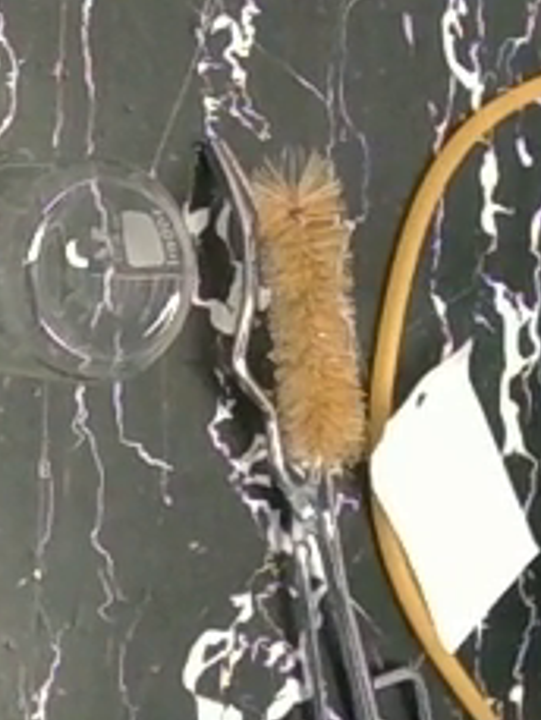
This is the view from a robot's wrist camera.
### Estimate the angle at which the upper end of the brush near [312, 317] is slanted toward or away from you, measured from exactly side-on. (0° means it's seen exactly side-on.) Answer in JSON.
{"direction": "toward", "degrees": 17}

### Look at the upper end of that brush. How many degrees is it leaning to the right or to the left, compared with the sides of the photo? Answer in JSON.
{"direction": "left", "degrees": 5}

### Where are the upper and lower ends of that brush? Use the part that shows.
[298, 156] and [326, 476]

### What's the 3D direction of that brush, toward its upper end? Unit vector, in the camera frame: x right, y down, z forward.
[-0.09, -0.94, -0.32]

